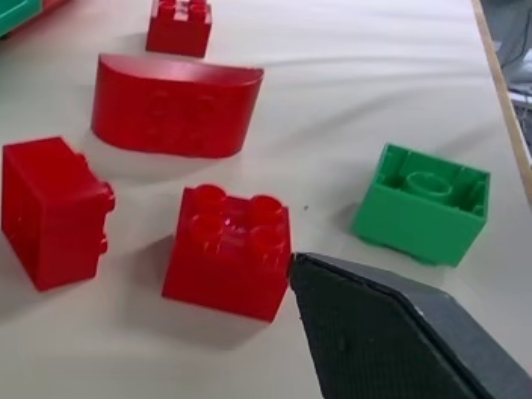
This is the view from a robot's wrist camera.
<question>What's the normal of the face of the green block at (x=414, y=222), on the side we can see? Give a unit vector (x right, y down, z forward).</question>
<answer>x=-0.32, y=0.42, z=-0.85</answer>
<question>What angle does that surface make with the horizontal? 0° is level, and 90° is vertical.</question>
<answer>88°</answer>
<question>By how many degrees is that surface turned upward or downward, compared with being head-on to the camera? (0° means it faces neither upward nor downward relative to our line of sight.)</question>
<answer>Down by 27°</answer>
